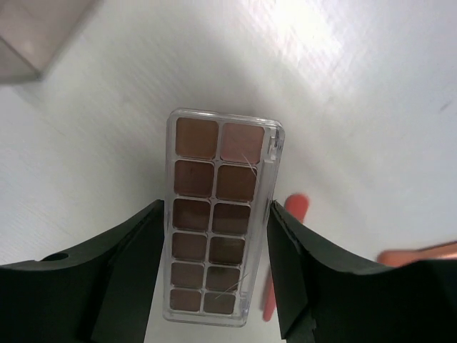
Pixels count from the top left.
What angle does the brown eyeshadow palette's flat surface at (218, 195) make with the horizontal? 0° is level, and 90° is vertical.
4°
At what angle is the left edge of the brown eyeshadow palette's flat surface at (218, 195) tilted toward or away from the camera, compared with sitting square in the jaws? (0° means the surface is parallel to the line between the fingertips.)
1° away
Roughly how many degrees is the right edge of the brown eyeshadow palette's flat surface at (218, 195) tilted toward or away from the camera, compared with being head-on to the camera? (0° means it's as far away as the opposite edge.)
3° toward
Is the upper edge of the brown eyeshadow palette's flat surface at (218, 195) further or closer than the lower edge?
Closer
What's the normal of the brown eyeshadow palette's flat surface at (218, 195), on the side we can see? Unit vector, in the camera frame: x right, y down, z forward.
x=-0.02, y=0.32, z=-0.95
